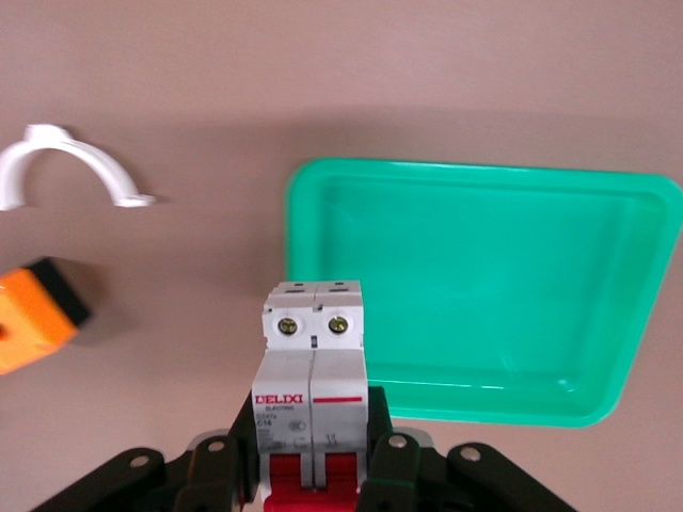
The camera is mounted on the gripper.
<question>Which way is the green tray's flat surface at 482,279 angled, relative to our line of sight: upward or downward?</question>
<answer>Down</answer>
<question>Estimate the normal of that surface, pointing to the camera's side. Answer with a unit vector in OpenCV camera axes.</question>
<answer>x=-0.05, y=0.37, z=-0.93</answer>
